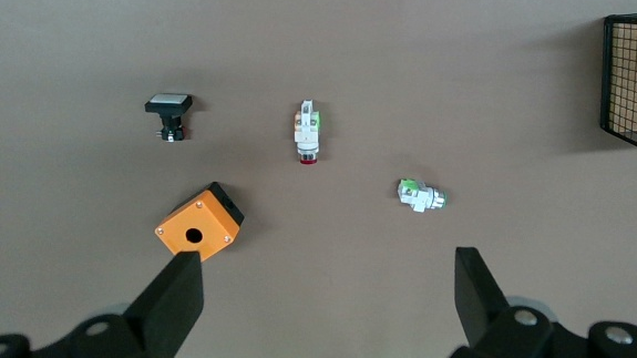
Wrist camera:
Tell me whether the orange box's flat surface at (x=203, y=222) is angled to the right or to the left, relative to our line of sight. To the left
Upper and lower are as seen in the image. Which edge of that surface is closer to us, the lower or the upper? The upper edge
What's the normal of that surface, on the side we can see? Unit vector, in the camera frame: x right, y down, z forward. [-0.10, 0.34, -0.93]
